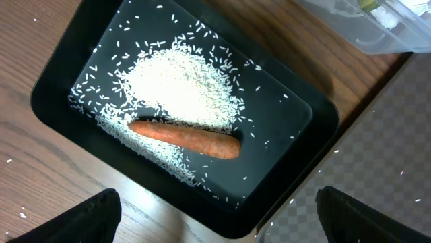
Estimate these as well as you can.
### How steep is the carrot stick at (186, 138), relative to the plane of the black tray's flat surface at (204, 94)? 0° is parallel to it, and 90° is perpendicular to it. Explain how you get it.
Ends: right (240, 150); left (129, 124)
Axis, left to right (right, down, forward): [0.97, 0.23, -0.03]
Other normal: [0.00, 0.19, -0.98]
Result: 4°.

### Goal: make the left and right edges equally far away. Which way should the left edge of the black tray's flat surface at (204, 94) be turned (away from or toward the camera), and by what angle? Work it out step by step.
Normal (right, down, forward): [0.00, 0.19, -0.98]
Result: Turn it 3° toward the camera.

